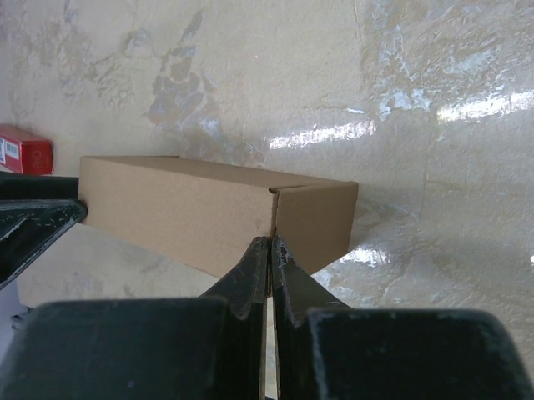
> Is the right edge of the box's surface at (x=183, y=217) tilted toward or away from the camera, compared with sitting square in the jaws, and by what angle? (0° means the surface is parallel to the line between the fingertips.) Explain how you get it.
Normal (right, down, forward): [-0.61, 0.03, -0.79]
Line between the fingertips: [1.00, 0.00, -0.02]
Result: 37 degrees toward the camera
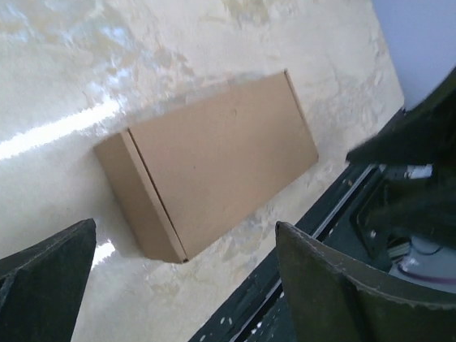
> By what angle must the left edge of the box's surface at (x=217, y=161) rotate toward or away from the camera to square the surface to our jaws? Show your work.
Normal (right, down, forward): [0.66, -0.14, -0.74]
Line between the fingertips: [1.00, 0.01, 0.10]
Result: turn it 36 degrees away from the camera
